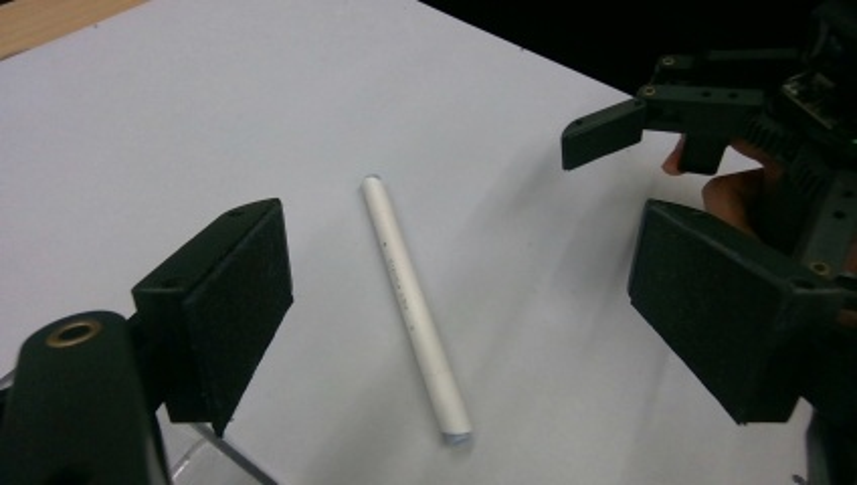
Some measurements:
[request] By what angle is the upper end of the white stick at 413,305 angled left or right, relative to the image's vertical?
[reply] Left by 19°
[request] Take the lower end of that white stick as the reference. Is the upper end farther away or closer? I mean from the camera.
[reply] Farther away
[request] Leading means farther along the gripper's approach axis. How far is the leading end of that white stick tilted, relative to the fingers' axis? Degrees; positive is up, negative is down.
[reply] 40
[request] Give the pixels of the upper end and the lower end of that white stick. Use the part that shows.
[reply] 369,176 and 460,442
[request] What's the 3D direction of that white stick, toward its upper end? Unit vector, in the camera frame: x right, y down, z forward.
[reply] (-0.32, -0.80, 0.51)
